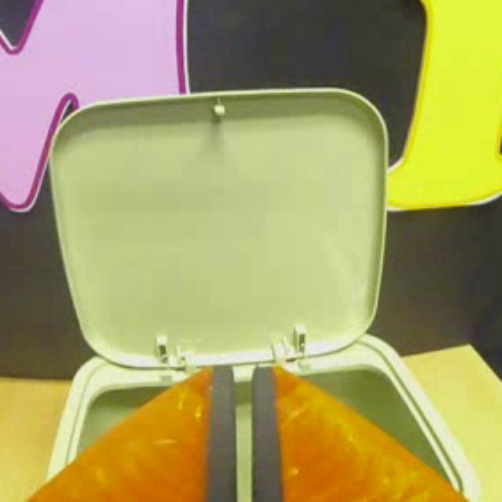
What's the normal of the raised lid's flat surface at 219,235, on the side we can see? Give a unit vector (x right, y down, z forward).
x=0.11, y=0.53, z=-0.84
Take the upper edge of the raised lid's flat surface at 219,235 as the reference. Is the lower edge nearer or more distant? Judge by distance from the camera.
more distant
